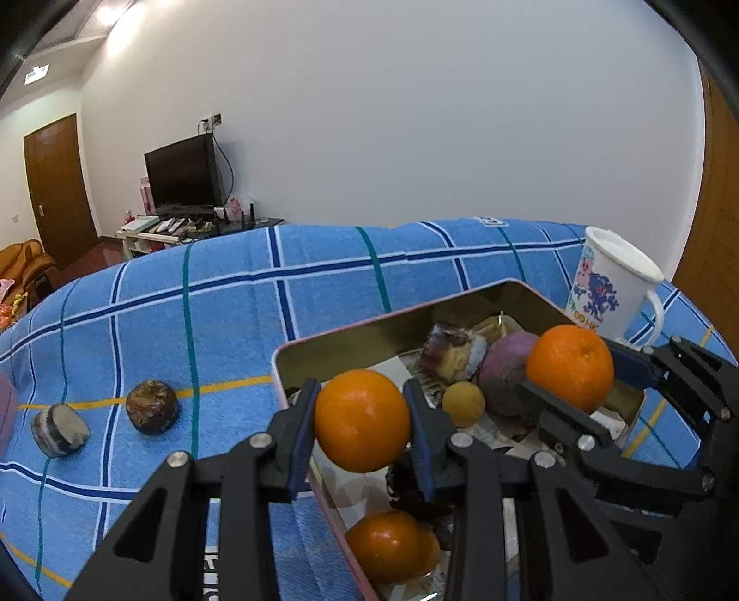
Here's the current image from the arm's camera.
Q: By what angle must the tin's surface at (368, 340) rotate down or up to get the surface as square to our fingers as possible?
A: Turn it up by 28 degrees
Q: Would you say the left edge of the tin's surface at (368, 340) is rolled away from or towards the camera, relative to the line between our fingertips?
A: Towards
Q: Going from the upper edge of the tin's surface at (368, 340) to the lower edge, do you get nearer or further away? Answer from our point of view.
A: Further away
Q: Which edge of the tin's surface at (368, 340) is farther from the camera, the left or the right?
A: Right
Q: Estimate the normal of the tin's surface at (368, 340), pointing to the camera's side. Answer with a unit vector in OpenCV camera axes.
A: x=0.45, y=0.59, z=-0.67
